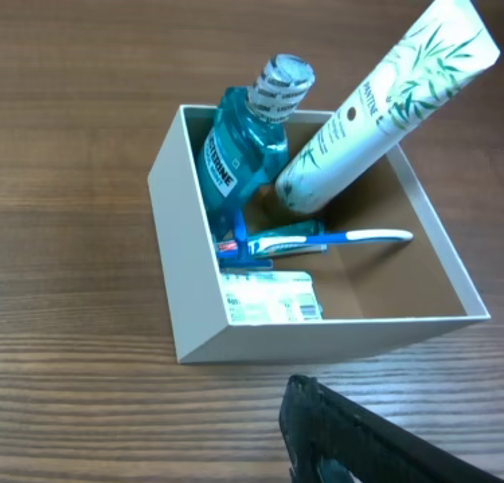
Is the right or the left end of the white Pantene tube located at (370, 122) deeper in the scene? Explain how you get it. Ends: left (286, 205); right (485, 10)
Axis, right to left (right, down, forward): [-0.49, 0.52, 0.70]
Result: The left end
